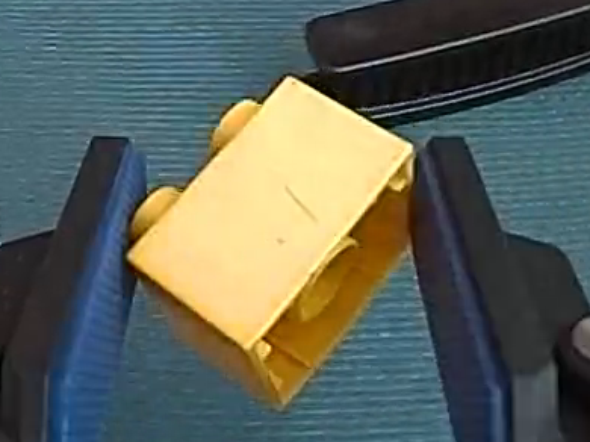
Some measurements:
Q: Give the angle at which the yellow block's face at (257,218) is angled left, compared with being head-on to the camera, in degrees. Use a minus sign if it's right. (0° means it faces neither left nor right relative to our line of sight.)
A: 4
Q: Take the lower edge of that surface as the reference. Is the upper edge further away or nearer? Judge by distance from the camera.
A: Further away.
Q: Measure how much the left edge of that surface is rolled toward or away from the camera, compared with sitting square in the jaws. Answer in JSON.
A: {"direction": "away", "degrees": 3}
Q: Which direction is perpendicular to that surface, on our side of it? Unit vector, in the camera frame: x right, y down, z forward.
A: (-0.02, -0.39, -0.92)
